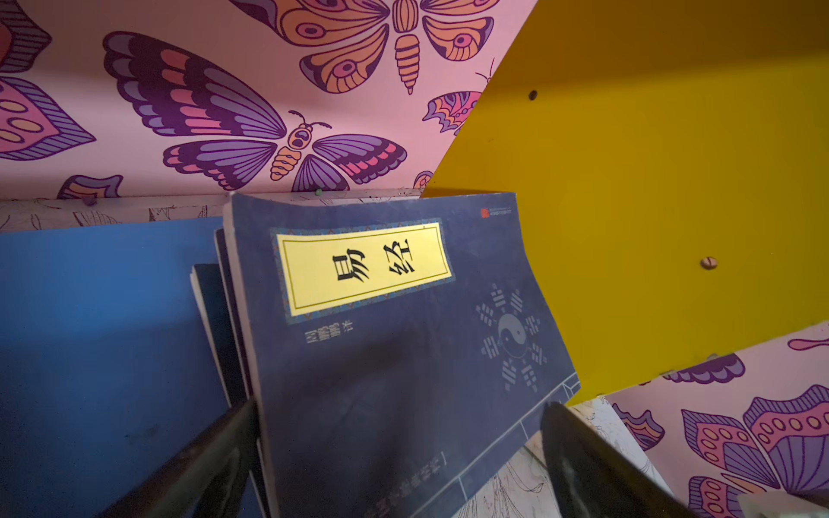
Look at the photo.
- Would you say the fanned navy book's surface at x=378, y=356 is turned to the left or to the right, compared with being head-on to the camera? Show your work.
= Normal (right, down, forward): [0.55, -0.33, -0.77]
Result: Right
